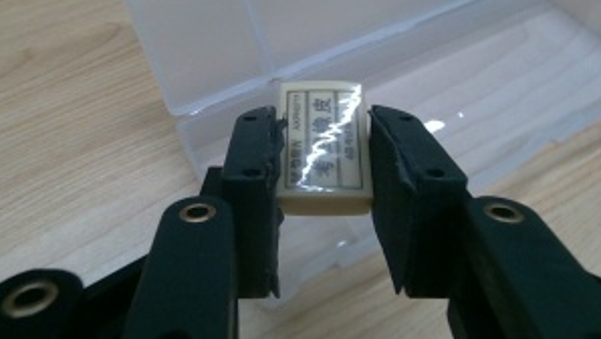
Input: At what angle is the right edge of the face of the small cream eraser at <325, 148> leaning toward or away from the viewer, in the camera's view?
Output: Away by 6 degrees.
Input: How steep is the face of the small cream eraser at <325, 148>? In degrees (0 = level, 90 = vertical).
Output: 3 degrees.
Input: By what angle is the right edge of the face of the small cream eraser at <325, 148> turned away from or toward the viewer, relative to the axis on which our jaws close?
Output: 0 degrees.
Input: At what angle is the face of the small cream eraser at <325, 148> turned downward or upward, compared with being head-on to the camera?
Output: Up by 30 degrees.
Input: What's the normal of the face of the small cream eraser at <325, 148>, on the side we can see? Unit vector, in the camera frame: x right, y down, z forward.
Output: x=0.04, y=-0.45, z=-0.89
